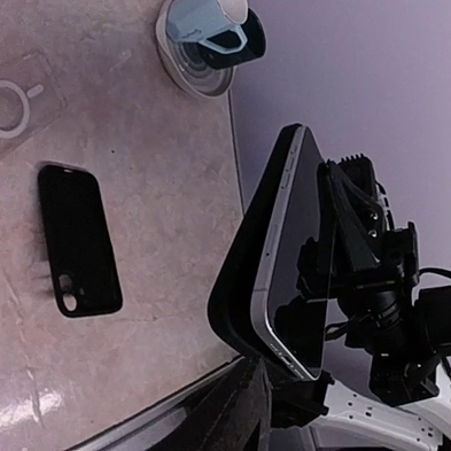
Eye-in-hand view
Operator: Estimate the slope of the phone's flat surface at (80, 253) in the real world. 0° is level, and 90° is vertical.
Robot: 15 deg.
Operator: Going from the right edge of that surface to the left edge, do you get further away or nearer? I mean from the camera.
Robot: Nearer.
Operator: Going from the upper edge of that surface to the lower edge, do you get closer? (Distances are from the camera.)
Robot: Yep.
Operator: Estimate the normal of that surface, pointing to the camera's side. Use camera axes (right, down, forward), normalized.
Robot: x=0.67, y=-0.37, z=-0.65
